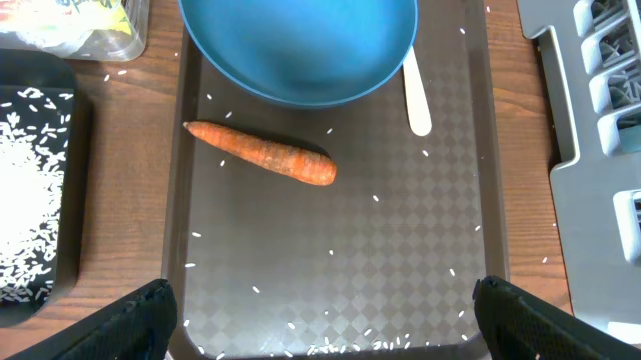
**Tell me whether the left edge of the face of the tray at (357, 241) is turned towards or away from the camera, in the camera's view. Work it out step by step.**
Normal (right, down, forward): (0.18, -0.17, -0.97)
Result: Towards.

